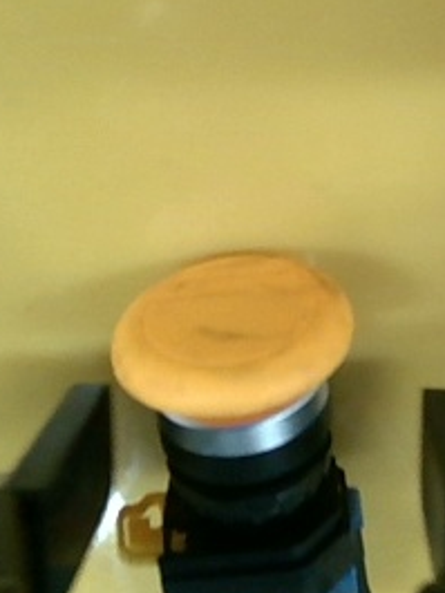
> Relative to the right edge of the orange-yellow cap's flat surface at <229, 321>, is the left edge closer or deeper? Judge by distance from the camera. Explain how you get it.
Normal (right, down, forward): x=-0.12, y=-0.72, z=-0.68
Result: Deeper.
